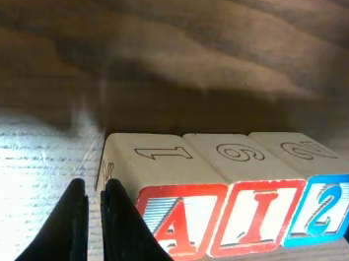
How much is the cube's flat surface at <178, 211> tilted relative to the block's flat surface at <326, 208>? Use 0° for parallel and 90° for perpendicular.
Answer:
2 deg
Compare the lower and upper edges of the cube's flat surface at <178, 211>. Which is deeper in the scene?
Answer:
the lower edge
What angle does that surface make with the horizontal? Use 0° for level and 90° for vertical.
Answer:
1 deg
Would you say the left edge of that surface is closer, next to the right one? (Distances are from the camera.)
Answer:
yes
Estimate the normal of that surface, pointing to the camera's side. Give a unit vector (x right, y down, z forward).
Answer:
[0.44, 0.45, -0.78]
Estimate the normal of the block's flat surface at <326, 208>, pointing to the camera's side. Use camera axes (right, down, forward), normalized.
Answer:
[0.48, 0.44, -0.76]
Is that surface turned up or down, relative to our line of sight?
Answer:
down
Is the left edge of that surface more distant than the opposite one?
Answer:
no
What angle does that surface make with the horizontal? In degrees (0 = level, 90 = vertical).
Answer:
2 deg
